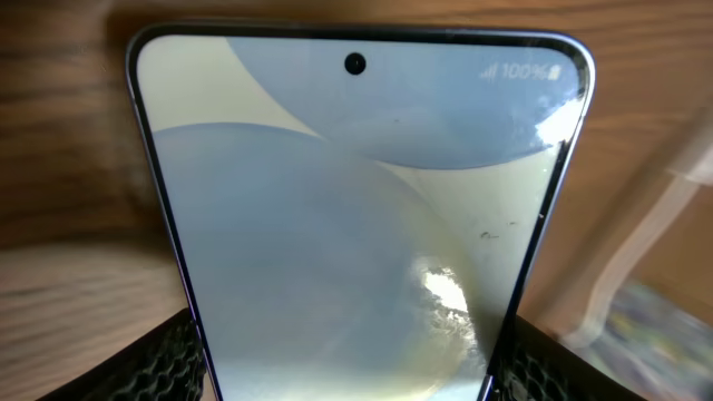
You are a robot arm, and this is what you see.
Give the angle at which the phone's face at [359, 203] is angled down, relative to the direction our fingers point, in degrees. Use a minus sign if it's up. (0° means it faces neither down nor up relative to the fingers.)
3
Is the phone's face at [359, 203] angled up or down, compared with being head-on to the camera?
Down
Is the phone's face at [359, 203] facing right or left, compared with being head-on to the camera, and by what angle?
Left by 1°
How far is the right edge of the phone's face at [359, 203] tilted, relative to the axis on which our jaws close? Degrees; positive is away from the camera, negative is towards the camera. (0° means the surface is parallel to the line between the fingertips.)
-1
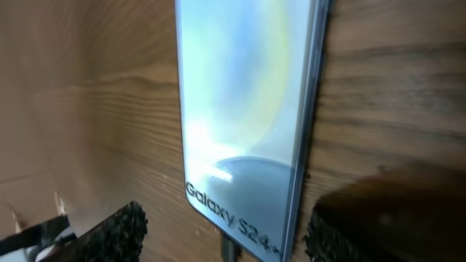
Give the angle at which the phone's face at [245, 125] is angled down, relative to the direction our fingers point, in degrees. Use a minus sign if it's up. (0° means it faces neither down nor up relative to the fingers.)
-5
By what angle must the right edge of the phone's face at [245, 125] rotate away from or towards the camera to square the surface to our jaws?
Turn it away from the camera by 43°
